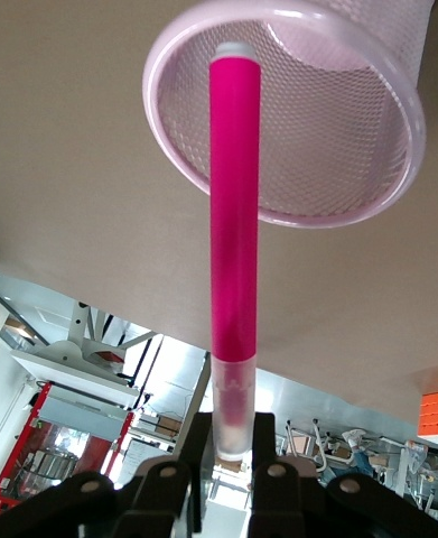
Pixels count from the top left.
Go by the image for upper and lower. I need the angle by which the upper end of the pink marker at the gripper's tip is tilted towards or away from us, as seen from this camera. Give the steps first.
Ends: upper (234, 42); lower (233, 460)
Axis, lower to upper (right, down, forward): [-0.01, -0.92, -0.40]
Result: Towards by 27°.
